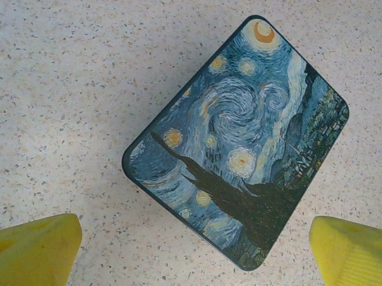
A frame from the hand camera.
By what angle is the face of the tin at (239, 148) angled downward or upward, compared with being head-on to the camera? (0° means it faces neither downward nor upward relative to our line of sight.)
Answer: up by 6 deg
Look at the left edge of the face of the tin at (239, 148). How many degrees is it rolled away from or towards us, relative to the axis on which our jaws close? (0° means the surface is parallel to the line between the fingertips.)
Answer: towards by 17 deg
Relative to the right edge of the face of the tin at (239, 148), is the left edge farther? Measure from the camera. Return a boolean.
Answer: false
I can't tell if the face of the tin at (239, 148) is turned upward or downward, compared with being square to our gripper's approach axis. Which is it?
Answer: up
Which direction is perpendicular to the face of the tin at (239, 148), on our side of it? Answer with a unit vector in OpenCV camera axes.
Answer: [0.27, -0.12, -0.95]
